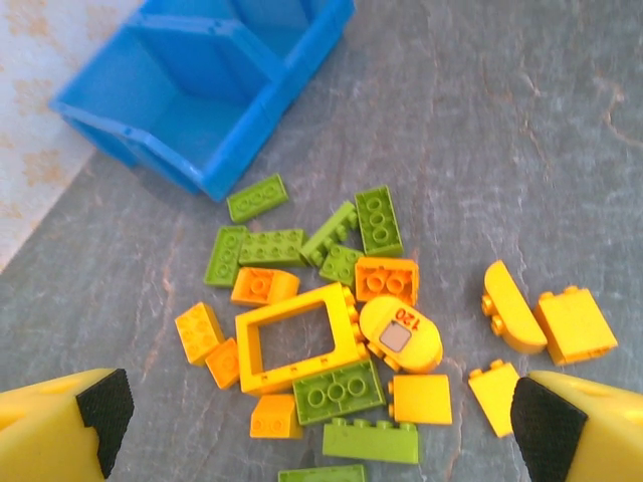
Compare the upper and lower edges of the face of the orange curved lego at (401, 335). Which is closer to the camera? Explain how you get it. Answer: Normal (right, down, forward): [-0.32, -0.44, -0.84]
Result: Lower.
